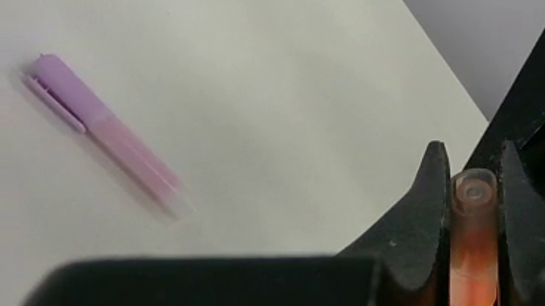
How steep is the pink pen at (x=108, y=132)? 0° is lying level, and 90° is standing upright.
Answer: 2°
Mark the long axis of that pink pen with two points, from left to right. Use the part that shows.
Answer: (x=32, y=61) and (x=177, y=197)
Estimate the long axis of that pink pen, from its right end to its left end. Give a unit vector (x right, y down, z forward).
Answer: [-0.67, -0.72, -0.19]
